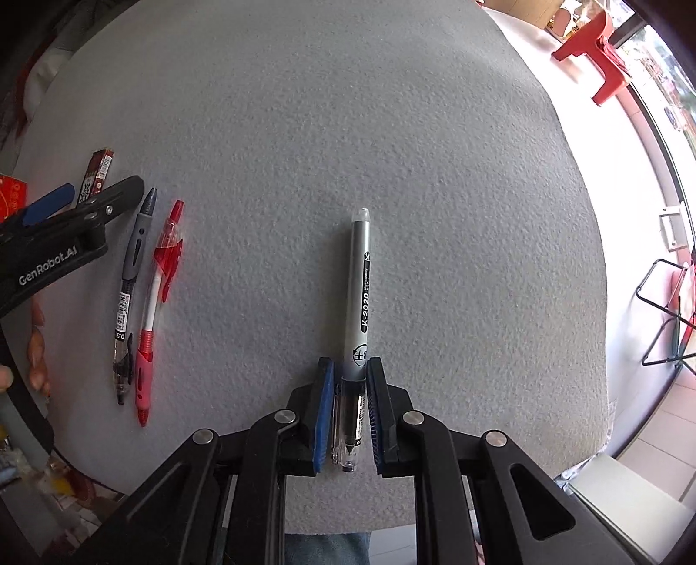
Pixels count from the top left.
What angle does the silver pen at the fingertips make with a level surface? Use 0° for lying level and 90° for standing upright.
1 degree.
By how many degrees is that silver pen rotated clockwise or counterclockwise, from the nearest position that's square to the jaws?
Clockwise by 4 degrees.
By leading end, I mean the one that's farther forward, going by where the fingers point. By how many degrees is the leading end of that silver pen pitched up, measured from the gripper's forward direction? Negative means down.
75
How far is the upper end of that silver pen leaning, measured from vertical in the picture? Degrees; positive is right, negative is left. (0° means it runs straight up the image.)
4
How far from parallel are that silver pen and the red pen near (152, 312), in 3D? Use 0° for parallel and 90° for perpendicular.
13 degrees.
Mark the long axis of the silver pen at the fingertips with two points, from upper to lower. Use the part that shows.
(363, 208) and (345, 471)
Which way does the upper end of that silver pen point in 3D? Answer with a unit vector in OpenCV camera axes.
[0.07, -1.00, 0.06]
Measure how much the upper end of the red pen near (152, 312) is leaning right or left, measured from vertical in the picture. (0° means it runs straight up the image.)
Right by 11 degrees.
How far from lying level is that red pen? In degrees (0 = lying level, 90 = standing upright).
2 degrees.
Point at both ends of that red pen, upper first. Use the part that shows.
(185, 202) and (141, 426)
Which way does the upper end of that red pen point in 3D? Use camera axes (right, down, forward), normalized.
[0.30, -0.95, 0.08]
